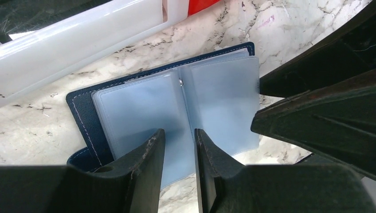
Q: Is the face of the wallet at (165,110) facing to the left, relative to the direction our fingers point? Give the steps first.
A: Normal (right, down, forward): [0.37, 0.23, -0.90]
Fingers: [0.00, -0.76, 0.65]
Result: no
